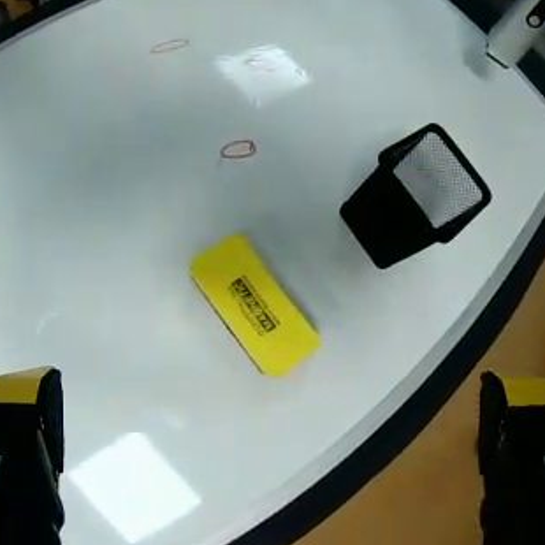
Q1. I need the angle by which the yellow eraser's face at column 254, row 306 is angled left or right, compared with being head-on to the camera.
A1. 7° right

